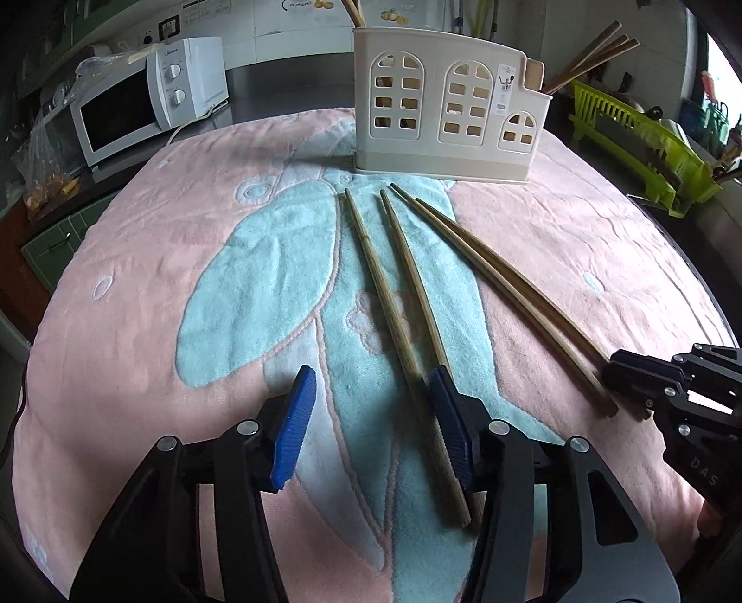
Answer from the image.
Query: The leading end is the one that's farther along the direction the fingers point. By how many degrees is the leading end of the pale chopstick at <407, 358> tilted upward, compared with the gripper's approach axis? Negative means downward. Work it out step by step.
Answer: Ends: upper <346, 188>; lower <463, 527>
Axis, lower to upper (right, down, forward): x=-0.24, y=-0.78, z=0.58
Fingers: x=0.00, y=-0.27, z=0.96
Result: 38
